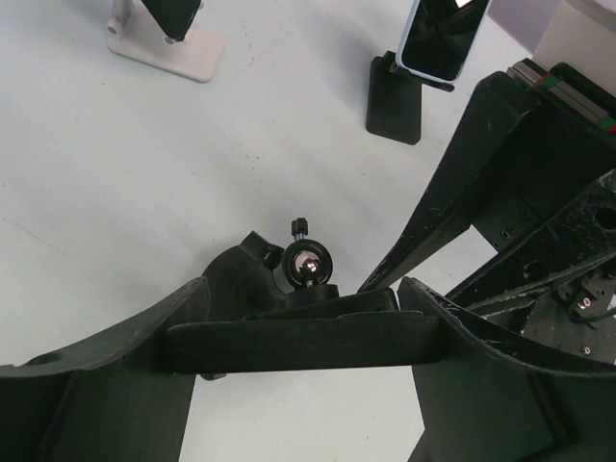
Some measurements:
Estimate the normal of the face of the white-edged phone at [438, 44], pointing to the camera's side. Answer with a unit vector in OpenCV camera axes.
(0.04, 0.48, -0.87)

